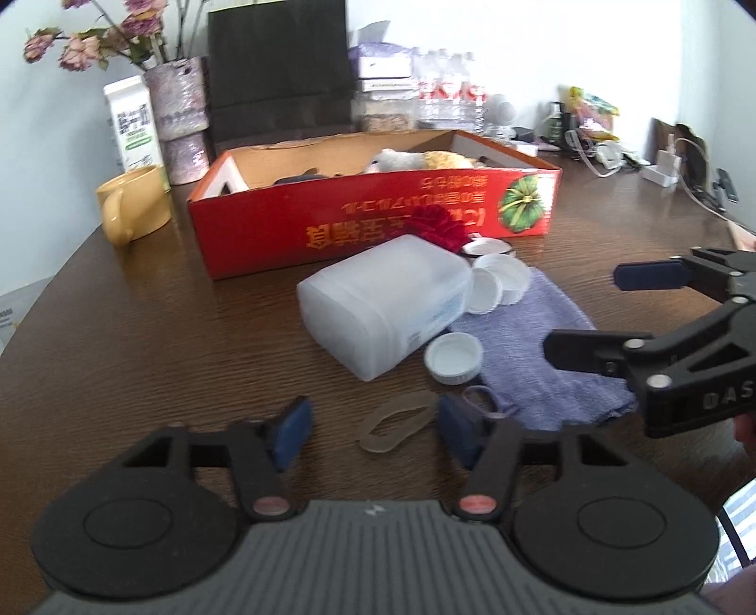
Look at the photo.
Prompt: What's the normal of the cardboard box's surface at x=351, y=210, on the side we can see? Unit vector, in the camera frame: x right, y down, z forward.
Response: (0.26, 0.61, -0.75)

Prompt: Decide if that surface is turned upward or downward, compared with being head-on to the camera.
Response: downward

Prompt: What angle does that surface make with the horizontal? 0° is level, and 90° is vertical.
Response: 87 degrees

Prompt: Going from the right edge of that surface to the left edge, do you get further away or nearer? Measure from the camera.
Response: nearer

